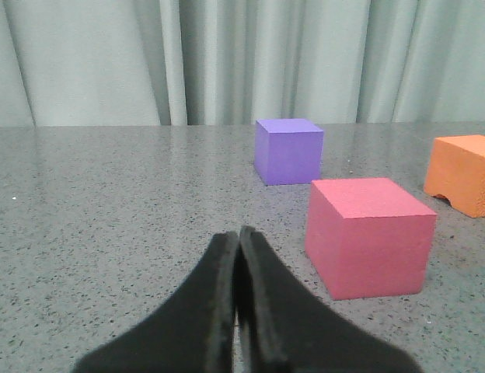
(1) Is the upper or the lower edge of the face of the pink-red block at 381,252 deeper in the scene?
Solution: the lower edge
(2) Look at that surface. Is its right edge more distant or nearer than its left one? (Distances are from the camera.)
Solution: more distant
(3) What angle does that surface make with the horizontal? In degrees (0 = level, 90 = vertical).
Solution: 90 degrees
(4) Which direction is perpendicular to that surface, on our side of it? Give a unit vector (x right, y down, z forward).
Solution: x=0.14, y=0.40, z=-0.91
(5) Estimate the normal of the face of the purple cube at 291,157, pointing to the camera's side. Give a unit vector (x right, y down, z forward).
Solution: x=0.19, y=0.40, z=-0.90
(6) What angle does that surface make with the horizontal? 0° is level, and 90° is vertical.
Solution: 90 degrees
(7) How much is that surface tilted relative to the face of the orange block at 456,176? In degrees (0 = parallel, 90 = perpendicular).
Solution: 84 degrees
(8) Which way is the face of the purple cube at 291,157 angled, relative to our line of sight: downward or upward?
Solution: downward
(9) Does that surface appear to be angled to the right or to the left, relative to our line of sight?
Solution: to the right
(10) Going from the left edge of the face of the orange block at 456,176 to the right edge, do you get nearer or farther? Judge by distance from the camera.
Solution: nearer
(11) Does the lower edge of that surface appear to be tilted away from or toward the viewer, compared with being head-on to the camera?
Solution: away from the viewer
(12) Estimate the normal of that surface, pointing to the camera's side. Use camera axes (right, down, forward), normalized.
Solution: x=-0.96, y=0.12, z=-0.27
